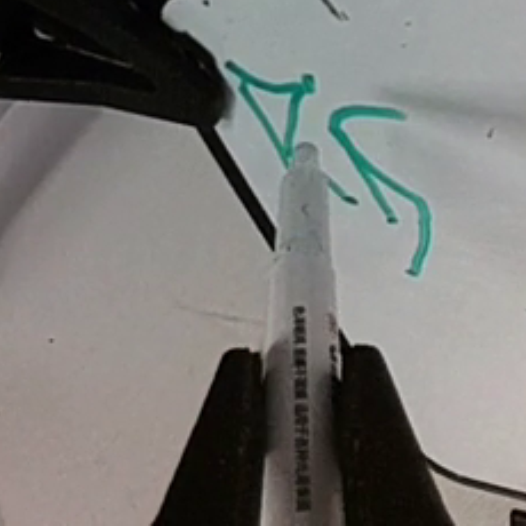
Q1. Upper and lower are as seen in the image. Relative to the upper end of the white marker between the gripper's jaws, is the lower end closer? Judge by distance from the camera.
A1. Yes.

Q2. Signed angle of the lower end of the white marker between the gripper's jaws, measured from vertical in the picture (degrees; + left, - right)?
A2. 1

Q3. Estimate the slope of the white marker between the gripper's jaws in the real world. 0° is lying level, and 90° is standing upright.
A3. 21 degrees.

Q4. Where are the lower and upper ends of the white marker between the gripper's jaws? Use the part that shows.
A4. (297, 525) and (307, 145)

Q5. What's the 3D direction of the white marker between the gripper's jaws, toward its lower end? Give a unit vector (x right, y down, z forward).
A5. [-0.06, 0.64, -0.77]

